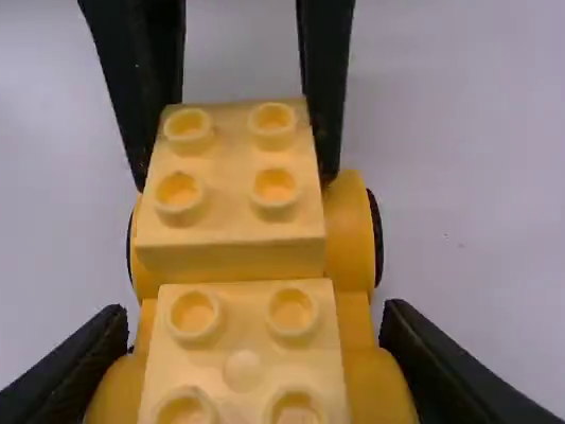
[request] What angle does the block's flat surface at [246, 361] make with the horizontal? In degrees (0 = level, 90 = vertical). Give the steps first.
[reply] Normal (right, down, forward): x=-0.06, y=-0.58, z=-0.81
Up: x=-0.05, y=-0.58, z=-0.81
Result: 1 deg
